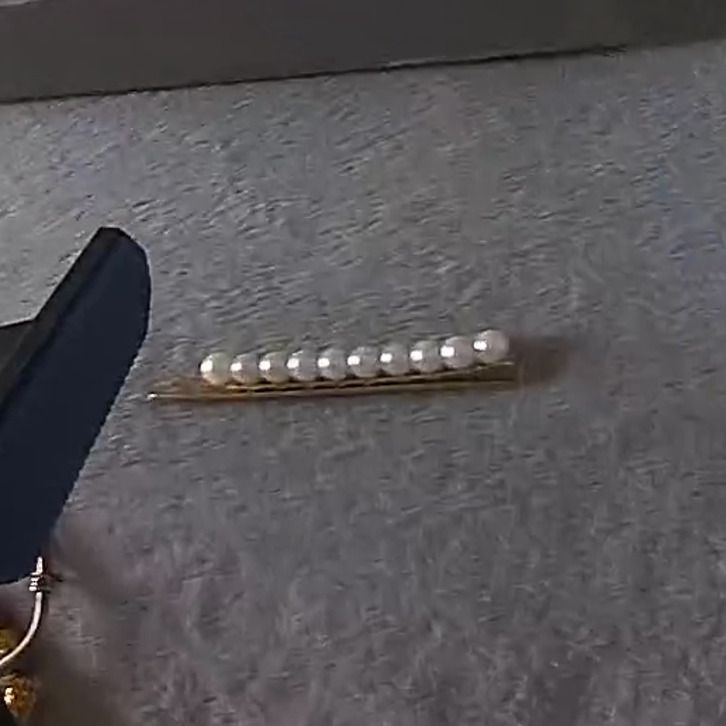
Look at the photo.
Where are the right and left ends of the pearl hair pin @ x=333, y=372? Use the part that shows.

x=515, y=352 and x=151, y=381

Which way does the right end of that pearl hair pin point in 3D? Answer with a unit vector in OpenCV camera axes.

[0.97, -0.10, -0.23]

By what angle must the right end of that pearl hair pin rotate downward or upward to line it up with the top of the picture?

turn it down by 4 degrees

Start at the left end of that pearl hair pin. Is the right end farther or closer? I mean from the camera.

closer

